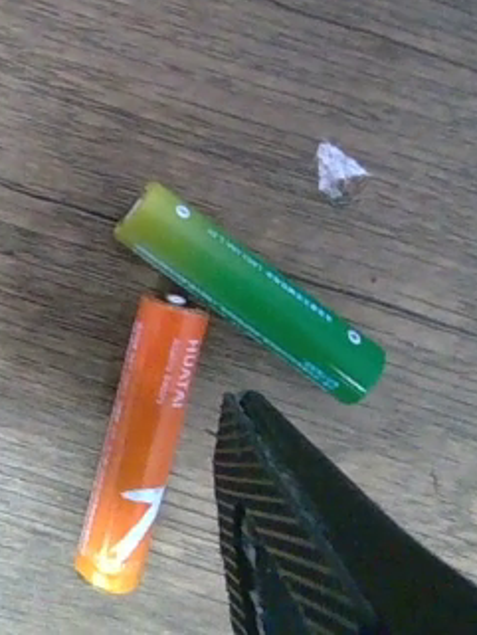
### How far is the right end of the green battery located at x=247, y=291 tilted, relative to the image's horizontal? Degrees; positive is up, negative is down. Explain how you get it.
Ends: right x=376, y=382; left x=130, y=208
Result: -35

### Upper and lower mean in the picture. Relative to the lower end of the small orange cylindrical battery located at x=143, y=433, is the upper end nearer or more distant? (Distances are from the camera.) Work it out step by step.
Ends: upper x=180, y=293; lower x=101, y=588
Axis, lower to upper (right, down, forward): [0.27, -0.95, -0.15]
Result: Nearer.

